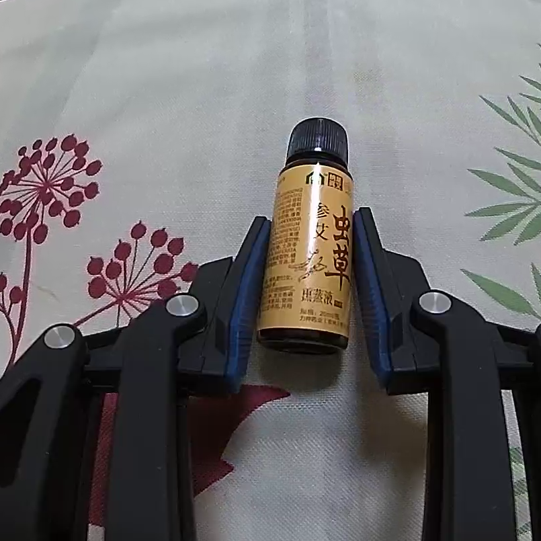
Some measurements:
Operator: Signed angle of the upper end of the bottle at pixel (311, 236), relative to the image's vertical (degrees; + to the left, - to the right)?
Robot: -4
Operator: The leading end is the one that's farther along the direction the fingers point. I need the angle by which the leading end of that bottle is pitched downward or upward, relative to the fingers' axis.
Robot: upward by 34 degrees
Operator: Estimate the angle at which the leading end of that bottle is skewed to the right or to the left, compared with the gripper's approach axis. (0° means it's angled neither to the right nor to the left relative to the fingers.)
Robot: to the right by 5 degrees
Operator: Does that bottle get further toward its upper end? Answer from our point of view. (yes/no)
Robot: yes
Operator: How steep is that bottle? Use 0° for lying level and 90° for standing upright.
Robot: 1 degree
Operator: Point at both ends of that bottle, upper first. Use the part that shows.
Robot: (319, 117) and (303, 353)
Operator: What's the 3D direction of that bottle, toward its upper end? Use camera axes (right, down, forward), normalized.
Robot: x=0.11, y=-0.93, z=0.34
